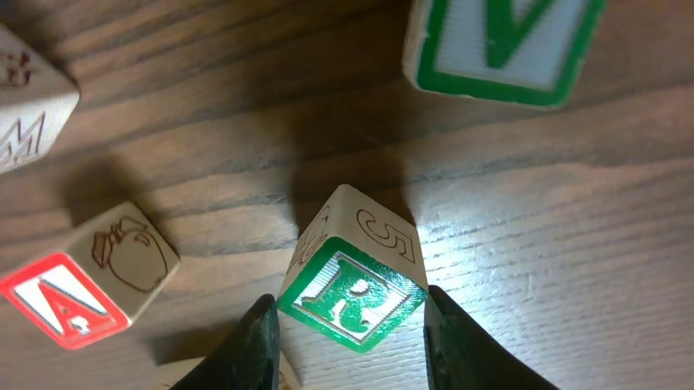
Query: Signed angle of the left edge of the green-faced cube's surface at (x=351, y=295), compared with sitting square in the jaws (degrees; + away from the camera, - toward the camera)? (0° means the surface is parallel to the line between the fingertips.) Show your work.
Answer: Normal (right, down, forward): (-0.04, 0.34, -0.94)
Line between the fingertips: (1.00, 0.01, 0.00)
Result: 2
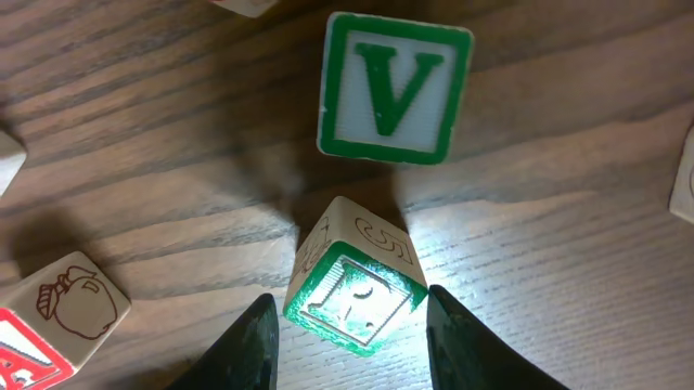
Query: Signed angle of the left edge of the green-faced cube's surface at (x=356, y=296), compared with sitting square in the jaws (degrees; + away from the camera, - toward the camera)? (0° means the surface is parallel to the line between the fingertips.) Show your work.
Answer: Normal (right, down, forward): (0.01, 0.19, -0.98)
Line between the fingertips: (1.00, 0.01, 0.00)
Result: -1
